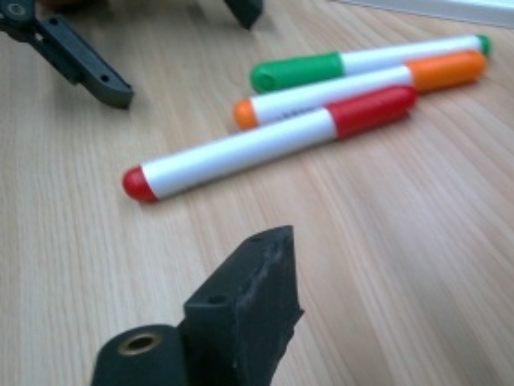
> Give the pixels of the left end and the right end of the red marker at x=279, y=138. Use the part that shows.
x=124, y=187 and x=416, y=96
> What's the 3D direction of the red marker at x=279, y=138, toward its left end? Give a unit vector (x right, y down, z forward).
x=-0.94, y=0.35, z=-0.03
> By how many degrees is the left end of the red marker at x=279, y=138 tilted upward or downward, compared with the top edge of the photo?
17 deg down
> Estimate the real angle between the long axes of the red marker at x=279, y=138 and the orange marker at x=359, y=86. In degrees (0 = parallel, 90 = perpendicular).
5 deg
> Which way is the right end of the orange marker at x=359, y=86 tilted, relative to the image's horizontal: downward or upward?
up
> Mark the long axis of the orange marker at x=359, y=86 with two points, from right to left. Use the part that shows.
x=485, y=60 and x=233, y=112
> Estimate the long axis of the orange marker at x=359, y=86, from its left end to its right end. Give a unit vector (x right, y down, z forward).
x=0.96, y=-0.27, z=-0.02
